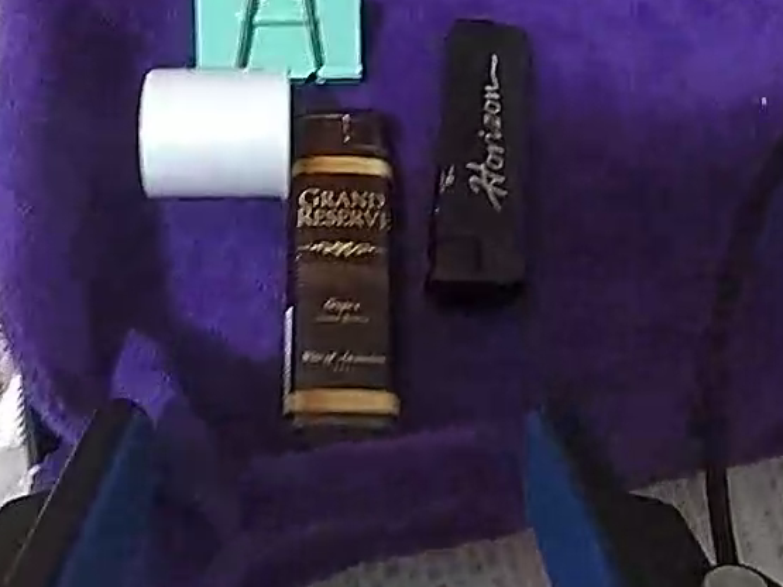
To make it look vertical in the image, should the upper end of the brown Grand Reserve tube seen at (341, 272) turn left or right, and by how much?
0°
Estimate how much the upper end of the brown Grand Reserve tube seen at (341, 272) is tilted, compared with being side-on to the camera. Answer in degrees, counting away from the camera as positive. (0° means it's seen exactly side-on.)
30
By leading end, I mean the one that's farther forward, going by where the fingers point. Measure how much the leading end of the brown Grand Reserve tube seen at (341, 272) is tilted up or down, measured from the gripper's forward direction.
up by 41°
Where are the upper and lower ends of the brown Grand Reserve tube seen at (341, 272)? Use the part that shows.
(342, 110) and (340, 434)
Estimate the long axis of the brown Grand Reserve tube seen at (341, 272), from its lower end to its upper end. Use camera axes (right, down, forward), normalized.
x=-0.03, y=-0.89, z=0.46
